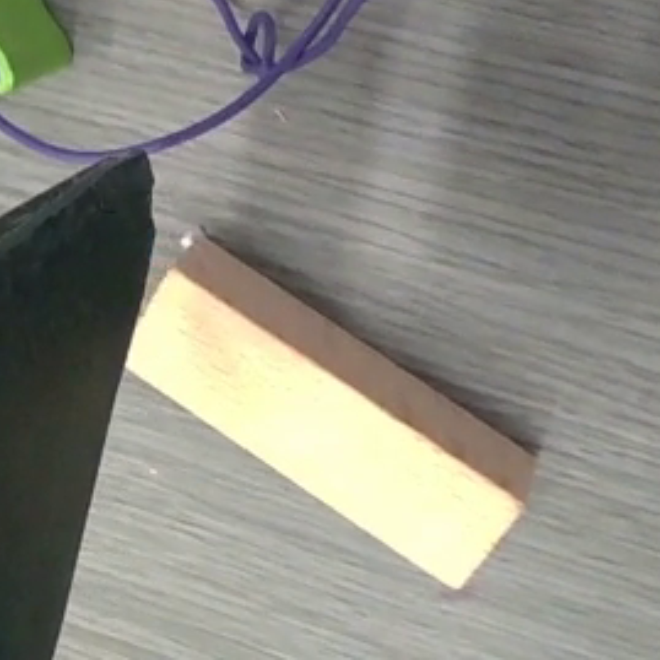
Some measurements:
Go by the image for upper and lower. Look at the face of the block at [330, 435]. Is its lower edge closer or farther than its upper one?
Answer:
farther
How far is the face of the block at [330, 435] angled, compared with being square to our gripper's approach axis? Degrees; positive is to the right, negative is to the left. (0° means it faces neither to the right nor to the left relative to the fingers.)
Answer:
-16
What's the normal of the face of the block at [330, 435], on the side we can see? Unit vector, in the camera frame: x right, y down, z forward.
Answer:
(-0.33, 0.48, -0.81)
